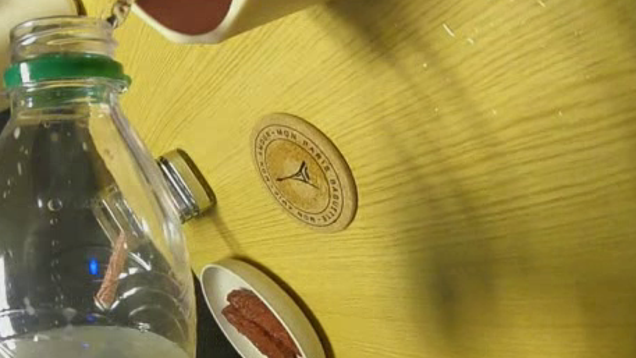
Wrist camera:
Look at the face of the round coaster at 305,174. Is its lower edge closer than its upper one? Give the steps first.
Normal (right, down, forward): [-0.69, 0.47, -0.55]
Result: No
